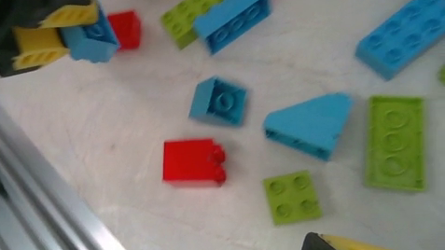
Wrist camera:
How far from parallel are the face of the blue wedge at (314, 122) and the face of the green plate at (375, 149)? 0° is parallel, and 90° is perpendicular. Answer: 3 degrees.
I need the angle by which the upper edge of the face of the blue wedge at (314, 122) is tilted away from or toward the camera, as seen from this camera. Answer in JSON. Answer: {"direction": "away", "degrees": 19}
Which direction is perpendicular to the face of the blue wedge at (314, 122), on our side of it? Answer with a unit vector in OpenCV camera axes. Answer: (-0.17, -0.31, -0.93)
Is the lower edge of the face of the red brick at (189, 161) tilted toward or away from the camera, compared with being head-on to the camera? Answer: Toward.
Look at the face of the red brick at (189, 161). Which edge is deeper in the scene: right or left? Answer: Left.
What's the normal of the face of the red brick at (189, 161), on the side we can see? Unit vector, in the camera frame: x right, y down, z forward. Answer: (-0.17, -0.30, -0.94)
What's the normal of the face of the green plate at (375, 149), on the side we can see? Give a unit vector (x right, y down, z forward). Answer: (-0.22, -0.32, -0.92)
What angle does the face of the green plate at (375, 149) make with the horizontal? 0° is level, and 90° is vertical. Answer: 3 degrees.
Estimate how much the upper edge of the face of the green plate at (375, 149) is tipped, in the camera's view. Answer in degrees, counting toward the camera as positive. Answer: -16
